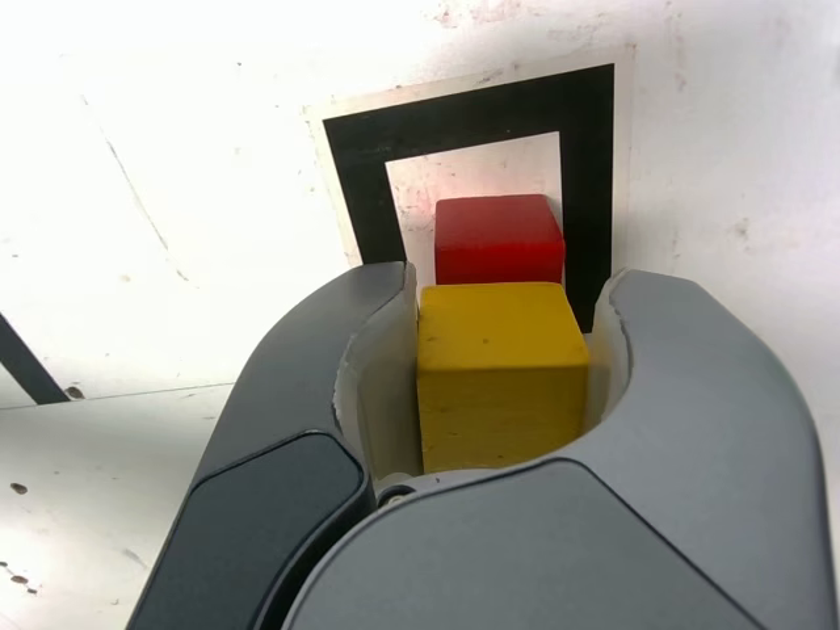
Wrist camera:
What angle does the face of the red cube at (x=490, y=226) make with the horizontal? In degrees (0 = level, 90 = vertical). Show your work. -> Normal (right, down, forward): (-0.10, -0.81, -0.57)
Up: (-0.04, 0.56, -0.82)
Result: 89°
